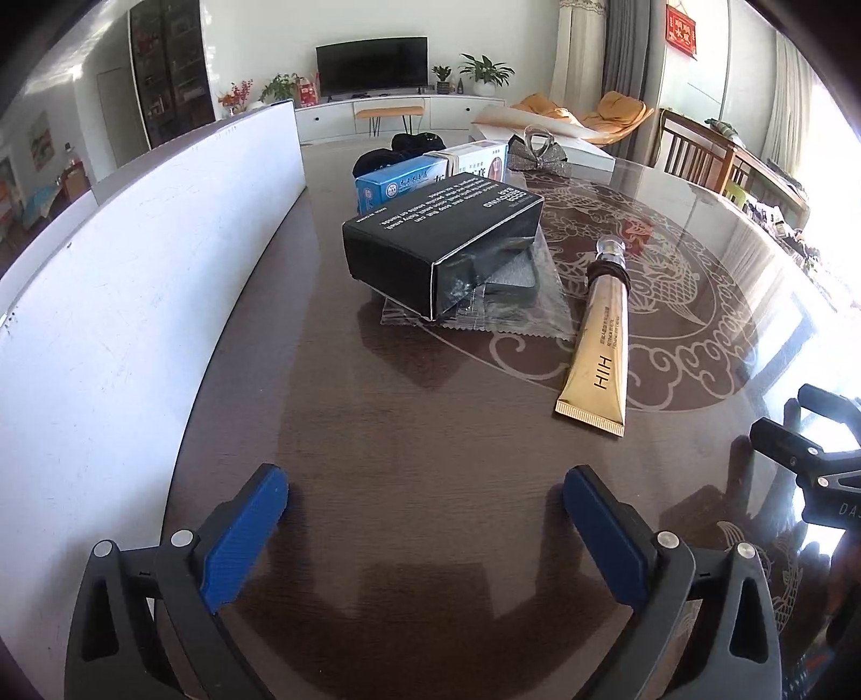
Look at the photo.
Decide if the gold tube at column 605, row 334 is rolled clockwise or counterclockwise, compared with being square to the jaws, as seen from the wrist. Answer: clockwise
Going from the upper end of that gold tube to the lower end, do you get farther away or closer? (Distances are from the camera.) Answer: closer
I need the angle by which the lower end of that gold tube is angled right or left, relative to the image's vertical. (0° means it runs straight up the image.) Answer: 6° left
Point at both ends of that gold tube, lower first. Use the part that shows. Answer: column 590, row 430 and column 609, row 236
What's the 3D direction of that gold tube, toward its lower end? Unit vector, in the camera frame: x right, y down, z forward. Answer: [-0.38, 0.79, -0.47]
